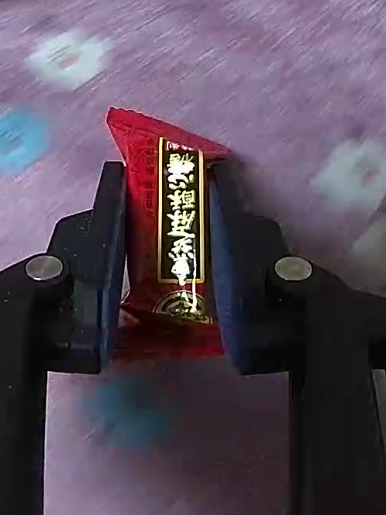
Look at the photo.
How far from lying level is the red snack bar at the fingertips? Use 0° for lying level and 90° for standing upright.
0 deg
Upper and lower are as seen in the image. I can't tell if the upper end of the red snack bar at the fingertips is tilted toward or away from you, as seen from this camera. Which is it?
away
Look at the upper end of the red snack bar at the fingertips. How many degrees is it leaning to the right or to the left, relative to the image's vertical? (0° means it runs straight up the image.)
1 deg right
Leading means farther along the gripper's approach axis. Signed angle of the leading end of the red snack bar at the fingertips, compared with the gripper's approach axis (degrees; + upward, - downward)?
40
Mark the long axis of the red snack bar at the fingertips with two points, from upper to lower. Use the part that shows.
column 169, row 105 and column 167, row 358
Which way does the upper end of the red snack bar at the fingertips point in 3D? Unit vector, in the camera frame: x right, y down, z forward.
x=-0.01, y=-0.99, z=0.16
